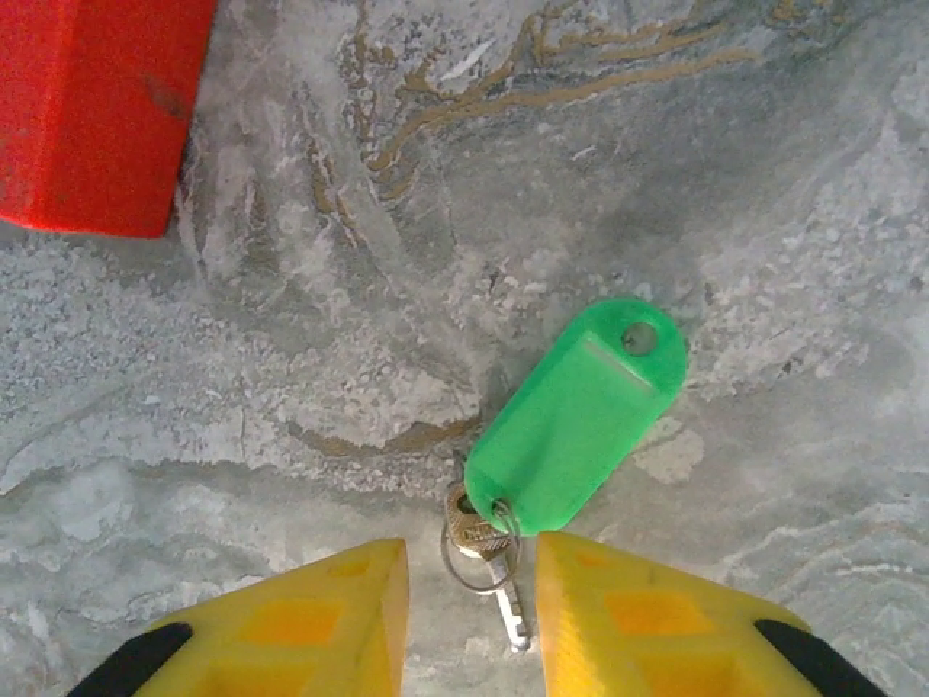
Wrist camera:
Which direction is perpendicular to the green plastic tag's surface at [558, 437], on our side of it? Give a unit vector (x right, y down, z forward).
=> (-0.17, 0.14, -0.98)
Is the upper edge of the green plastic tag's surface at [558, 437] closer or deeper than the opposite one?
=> Closer.
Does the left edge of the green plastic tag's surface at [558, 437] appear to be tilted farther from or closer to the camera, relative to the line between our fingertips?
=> Farther.
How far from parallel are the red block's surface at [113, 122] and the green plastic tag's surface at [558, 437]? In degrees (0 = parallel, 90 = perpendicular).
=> 88°.
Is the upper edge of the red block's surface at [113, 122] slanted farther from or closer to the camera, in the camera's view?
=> Closer.
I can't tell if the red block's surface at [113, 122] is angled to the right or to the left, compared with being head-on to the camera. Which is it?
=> Right.
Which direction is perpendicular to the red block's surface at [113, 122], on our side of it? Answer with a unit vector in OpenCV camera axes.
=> (0.93, 0.34, -0.16)
